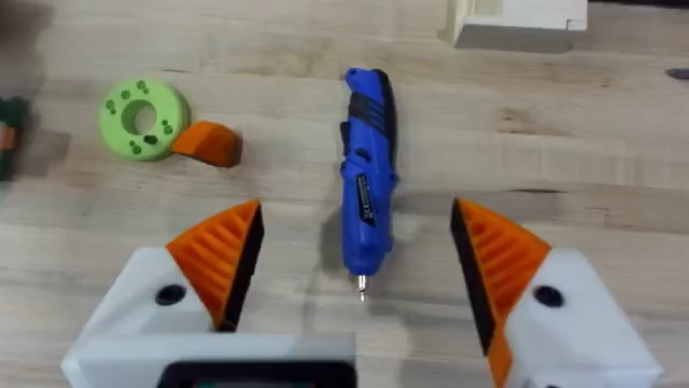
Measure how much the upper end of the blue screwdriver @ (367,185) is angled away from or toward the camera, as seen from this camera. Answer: away by 9°
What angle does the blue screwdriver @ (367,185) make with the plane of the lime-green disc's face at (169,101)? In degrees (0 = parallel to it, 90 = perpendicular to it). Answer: 3°
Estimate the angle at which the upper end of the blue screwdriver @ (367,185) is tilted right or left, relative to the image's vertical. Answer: right by 4°
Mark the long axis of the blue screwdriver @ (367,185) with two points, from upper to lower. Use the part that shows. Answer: (374,69) and (359,301)
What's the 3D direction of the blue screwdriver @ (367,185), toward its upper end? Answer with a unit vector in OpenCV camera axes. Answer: (0.07, -0.99, 0.12)
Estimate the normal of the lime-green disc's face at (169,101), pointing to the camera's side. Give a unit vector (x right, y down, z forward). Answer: (-0.06, -0.08, -1.00)
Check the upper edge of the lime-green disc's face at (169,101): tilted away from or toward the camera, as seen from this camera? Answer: away
